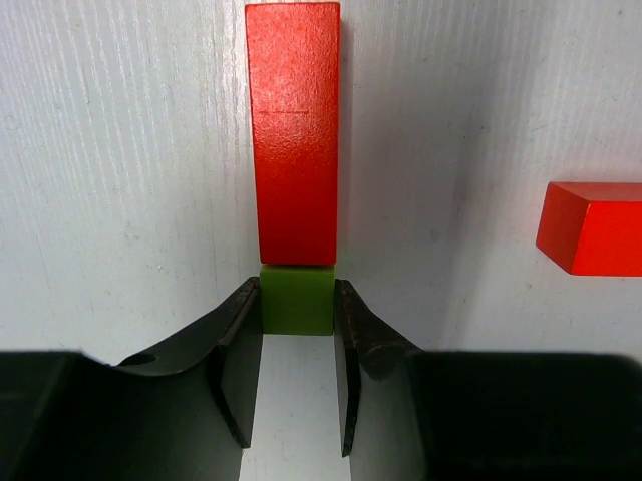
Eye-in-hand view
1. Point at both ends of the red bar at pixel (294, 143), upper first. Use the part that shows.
(294, 3) and (294, 264)
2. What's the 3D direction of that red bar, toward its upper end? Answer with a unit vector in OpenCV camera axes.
(0.03, -0.92, -0.38)
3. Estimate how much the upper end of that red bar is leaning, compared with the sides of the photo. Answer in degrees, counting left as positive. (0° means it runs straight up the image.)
0
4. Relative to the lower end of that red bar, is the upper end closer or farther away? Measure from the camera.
Closer.
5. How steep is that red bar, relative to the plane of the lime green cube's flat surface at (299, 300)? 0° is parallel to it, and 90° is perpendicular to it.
6 deg.
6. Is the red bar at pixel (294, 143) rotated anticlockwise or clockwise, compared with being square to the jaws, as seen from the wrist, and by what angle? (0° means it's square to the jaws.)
Clockwise by 1 deg.
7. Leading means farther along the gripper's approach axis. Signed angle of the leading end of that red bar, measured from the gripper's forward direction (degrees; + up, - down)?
62
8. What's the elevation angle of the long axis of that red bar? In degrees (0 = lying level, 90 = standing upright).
1 deg.
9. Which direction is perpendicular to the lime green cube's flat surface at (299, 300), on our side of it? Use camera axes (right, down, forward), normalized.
(-0.04, 0.28, -0.96)
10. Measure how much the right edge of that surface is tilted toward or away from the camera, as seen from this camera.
Toward the camera by 6 deg.
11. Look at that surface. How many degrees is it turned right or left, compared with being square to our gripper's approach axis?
Left by 3 deg.
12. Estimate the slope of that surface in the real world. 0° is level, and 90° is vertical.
5 deg.
